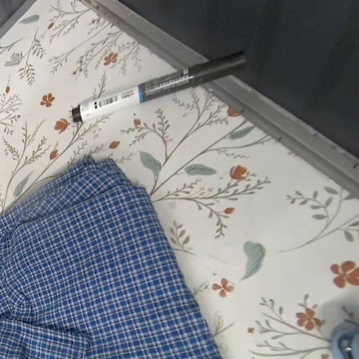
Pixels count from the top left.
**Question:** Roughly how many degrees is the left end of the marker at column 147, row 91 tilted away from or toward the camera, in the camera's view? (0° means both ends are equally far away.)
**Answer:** 6 degrees toward

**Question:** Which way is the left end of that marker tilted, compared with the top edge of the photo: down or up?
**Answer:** Down

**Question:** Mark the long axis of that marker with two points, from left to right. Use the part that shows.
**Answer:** column 69, row 117 and column 245, row 59

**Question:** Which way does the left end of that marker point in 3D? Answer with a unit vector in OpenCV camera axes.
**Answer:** (-0.97, 0.17, -0.15)

